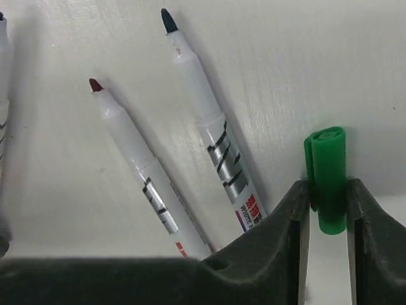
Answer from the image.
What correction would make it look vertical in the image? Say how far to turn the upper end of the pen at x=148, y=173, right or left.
Turn it right by 31°.
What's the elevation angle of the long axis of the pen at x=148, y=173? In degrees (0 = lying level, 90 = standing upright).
0°.
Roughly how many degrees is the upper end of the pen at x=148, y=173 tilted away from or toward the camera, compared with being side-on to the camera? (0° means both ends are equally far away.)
Toward by 22°.
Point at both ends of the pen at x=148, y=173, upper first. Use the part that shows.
x=92, y=78 and x=202, y=260
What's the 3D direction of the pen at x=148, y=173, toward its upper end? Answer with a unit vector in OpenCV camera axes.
(-0.42, -0.83, -0.36)
